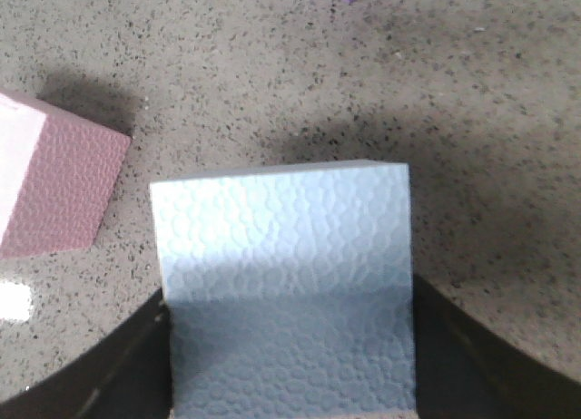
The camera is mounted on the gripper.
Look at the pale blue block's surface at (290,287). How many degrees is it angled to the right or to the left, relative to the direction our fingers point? To the right by 1°.
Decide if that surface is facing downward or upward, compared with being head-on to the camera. Downward.
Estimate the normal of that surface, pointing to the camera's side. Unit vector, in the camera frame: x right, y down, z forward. x=0.01, y=0.11, z=-0.99
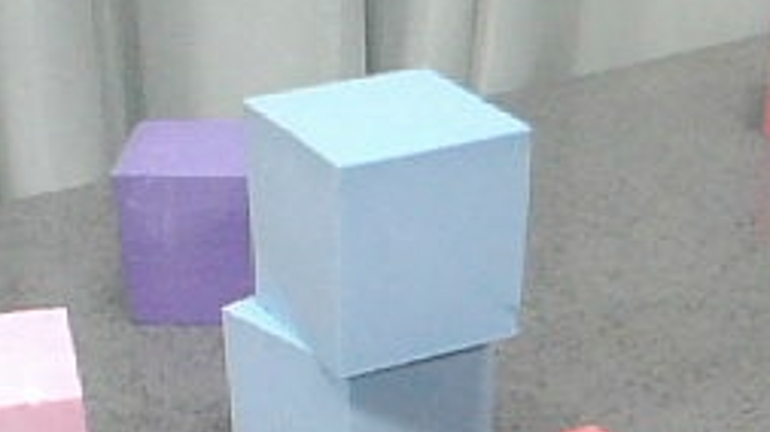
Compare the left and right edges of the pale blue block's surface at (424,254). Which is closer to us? The left edge.
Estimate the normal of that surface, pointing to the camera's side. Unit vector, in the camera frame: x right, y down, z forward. x=0.47, y=0.33, z=-0.82
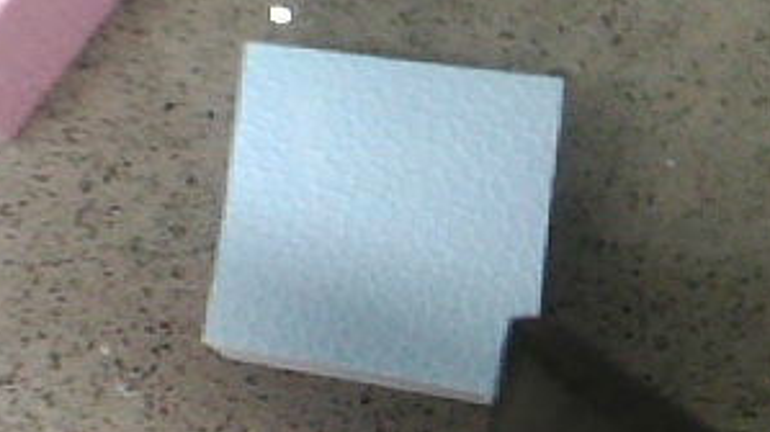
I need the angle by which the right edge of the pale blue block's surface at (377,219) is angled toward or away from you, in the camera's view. Away from me by 2°.
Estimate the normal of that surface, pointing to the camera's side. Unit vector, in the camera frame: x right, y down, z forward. x=0.03, y=-0.14, z=-0.99
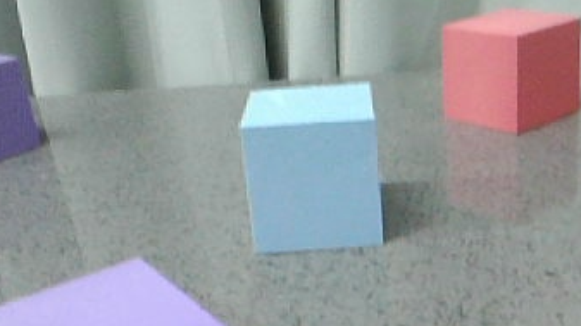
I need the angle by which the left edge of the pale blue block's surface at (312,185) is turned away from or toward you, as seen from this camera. Away from me by 2°.
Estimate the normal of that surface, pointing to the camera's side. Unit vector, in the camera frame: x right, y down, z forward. x=-0.05, y=0.32, z=-0.94
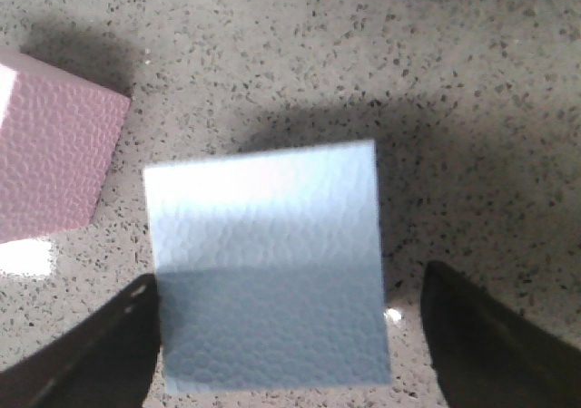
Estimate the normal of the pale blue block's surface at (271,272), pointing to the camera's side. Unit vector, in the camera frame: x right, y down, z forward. x=-0.11, y=0.11, z=-0.99
